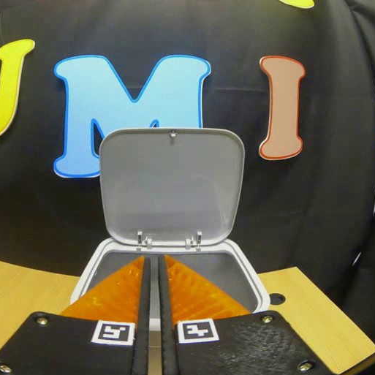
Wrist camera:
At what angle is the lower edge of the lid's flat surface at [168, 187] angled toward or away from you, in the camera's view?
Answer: away from me by 23 degrees
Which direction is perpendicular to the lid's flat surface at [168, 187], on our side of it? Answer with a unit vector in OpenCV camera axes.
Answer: (0.07, 0.40, -0.92)
